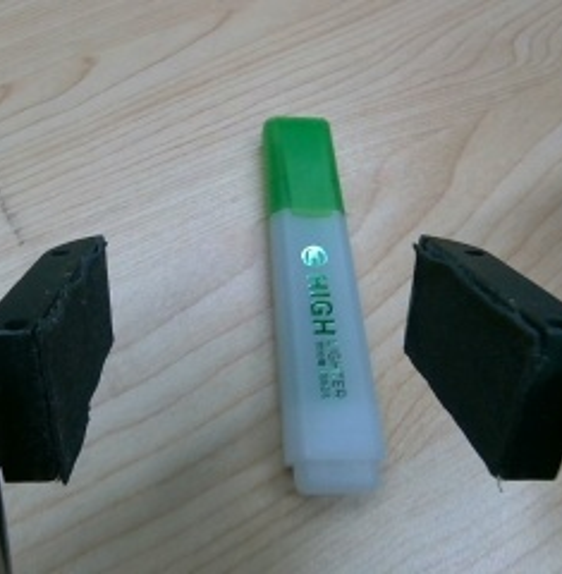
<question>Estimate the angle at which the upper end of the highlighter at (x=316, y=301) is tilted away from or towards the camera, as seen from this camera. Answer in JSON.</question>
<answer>{"direction": "away", "degrees": 29}</answer>
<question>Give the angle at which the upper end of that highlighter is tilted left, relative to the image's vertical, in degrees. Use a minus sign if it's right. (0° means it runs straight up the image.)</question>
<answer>7</answer>
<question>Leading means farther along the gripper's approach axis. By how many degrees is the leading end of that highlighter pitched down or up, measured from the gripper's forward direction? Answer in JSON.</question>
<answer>{"direction": "up", "degrees": 45}</answer>
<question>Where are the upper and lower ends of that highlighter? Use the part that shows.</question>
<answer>(x=294, y=114) and (x=338, y=493)</answer>
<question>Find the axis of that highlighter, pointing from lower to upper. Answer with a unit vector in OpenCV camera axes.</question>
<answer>[-0.07, -0.89, 0.46]</answer>
